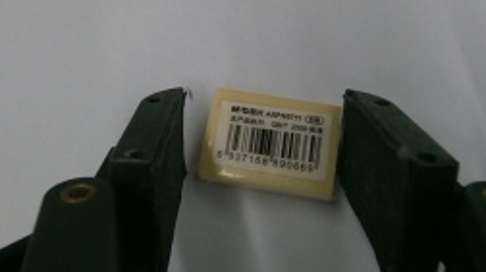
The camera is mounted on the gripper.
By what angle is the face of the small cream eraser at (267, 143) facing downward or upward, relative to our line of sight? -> up by 9°
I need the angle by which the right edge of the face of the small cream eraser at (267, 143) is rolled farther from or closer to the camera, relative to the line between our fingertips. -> closer by 4°
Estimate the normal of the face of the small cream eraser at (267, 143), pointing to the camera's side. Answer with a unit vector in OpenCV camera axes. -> x=-0.01, y=-0.17, z=-0.99
